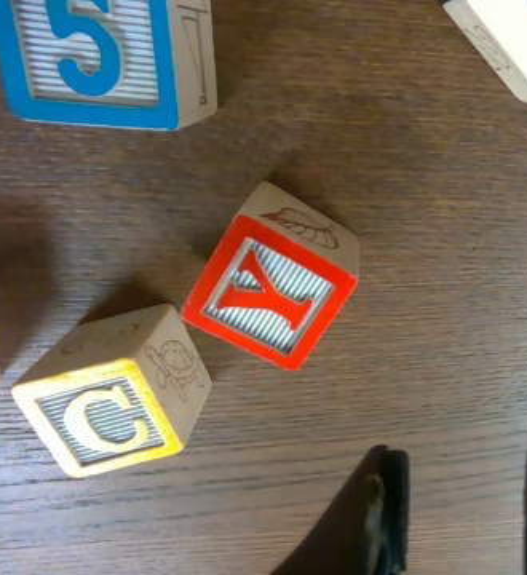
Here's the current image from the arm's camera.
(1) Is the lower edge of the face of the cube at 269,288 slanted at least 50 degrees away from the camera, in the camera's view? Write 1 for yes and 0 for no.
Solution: 0
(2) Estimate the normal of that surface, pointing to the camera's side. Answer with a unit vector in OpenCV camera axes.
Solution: [-0.17, 0.42, -0.89]
